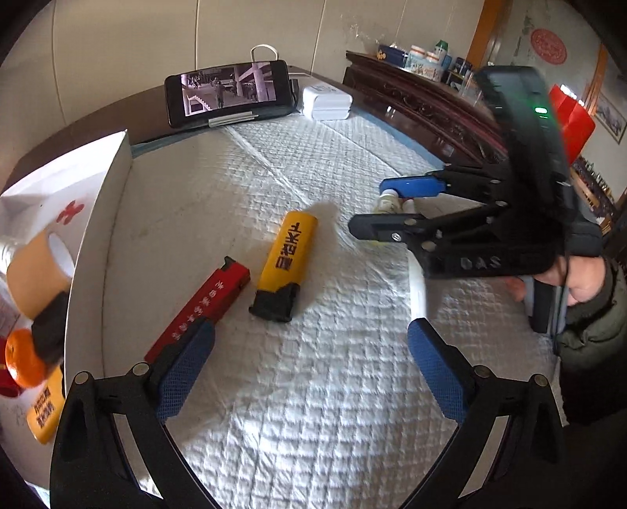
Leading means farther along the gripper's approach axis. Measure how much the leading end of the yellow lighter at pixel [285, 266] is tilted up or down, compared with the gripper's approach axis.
up by 38°
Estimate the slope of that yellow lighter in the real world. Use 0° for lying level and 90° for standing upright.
1°
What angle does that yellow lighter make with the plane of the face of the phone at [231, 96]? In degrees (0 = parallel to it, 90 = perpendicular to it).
43°
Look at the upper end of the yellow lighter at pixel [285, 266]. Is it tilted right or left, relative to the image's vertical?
right
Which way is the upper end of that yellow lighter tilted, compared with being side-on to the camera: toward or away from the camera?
away
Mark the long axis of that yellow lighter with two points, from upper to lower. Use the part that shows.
[301, 211] and [269, 320]
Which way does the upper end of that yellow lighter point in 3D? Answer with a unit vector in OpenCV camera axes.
x=0.17, y=-0.78, z=0.60
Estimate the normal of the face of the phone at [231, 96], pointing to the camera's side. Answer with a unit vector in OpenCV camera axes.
x=0.44, y=0.32, z=-0.84
